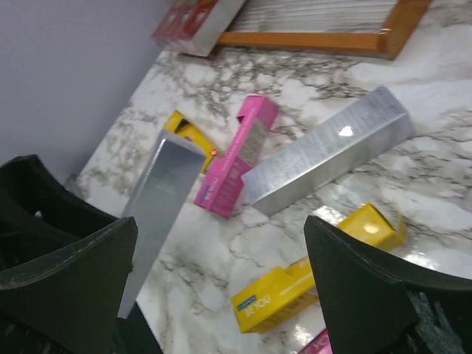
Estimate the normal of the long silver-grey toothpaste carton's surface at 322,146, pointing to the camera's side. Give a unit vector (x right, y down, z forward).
x=-0.57, y=-0.40, z=-0.71
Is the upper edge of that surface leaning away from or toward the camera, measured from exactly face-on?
away from the camera
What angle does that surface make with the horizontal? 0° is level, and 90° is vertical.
0°
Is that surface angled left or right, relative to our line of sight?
left
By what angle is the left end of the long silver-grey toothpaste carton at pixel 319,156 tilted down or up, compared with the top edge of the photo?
31° down
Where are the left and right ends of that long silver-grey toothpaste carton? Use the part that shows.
247,199 and 403,106
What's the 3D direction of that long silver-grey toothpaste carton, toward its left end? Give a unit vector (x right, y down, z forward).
x=-0.79, y=0.51, z=0.33
